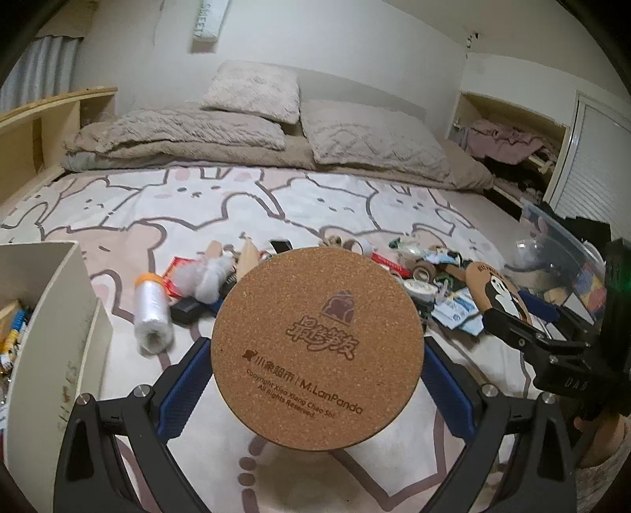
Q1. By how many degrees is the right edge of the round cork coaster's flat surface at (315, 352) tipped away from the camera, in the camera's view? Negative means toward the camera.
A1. -4

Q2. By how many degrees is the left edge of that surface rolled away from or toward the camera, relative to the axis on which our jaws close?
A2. away by 5°

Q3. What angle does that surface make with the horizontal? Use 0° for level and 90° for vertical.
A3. 27°

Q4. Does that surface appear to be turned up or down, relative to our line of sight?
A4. up

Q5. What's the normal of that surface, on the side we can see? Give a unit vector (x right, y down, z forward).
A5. [-0.07, -0.53, -0.84]

